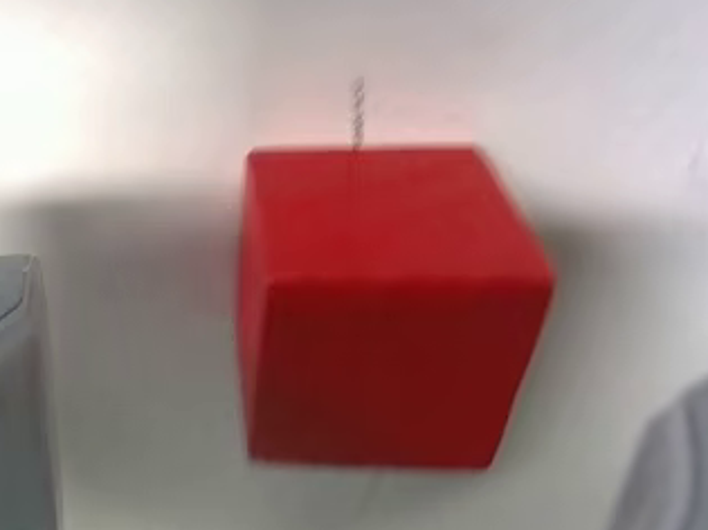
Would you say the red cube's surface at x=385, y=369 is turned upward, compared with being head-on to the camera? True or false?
false
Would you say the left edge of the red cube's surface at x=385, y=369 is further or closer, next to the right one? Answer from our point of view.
closer
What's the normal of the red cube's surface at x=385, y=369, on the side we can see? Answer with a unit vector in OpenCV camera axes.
[0.18, 0.55, -0.82]
